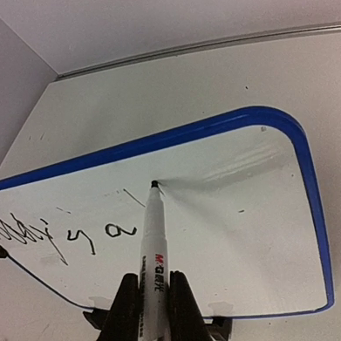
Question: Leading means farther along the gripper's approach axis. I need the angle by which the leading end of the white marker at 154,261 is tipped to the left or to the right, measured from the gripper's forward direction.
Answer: 1° right

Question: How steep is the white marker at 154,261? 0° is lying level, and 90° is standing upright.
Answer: 24°

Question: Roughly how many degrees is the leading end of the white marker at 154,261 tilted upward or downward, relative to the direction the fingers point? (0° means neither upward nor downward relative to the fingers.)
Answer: 6° down

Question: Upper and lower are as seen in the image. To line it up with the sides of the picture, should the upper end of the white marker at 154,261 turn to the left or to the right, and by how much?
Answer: turn it 1° left

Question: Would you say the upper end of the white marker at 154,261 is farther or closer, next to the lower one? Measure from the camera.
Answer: farther

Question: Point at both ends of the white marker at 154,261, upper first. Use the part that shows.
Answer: 155,181 and 152,340

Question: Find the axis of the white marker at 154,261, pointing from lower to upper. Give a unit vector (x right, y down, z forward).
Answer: [-0.04, -0.46, 0.89]

